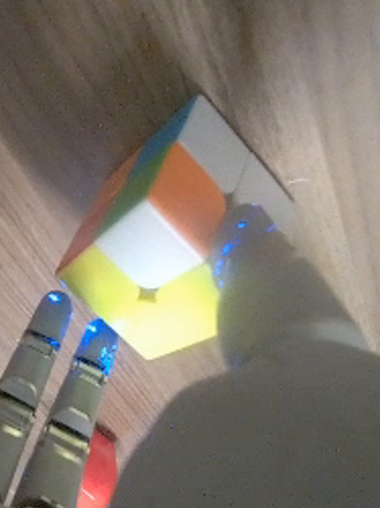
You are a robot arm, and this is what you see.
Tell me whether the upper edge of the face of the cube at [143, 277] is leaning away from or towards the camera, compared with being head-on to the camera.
towards
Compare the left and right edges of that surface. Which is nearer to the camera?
right
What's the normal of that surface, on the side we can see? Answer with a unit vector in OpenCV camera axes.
x=-0.22, y=0.62, z=-0.76
